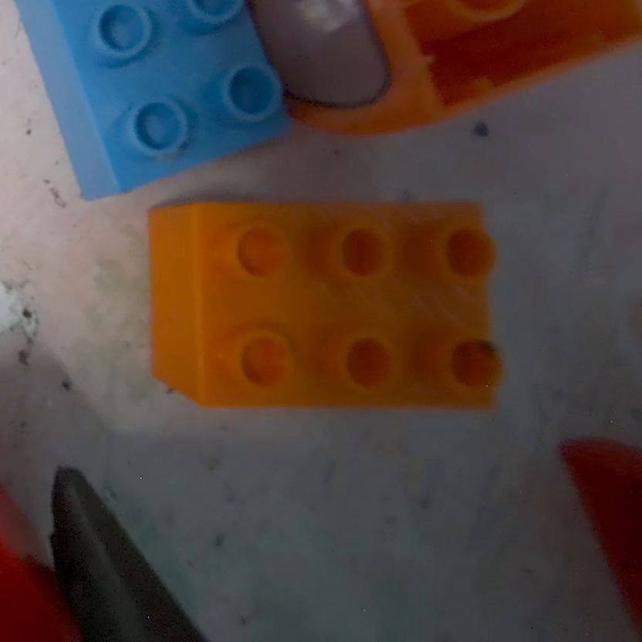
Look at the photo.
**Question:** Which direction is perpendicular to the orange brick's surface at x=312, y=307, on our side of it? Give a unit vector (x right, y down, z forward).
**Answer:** (0.59, 0.14, -0.80)

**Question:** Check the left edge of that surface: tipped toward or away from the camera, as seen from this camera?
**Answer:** Toward the camera.

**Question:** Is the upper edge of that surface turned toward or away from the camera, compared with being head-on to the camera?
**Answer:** Toward the camera.

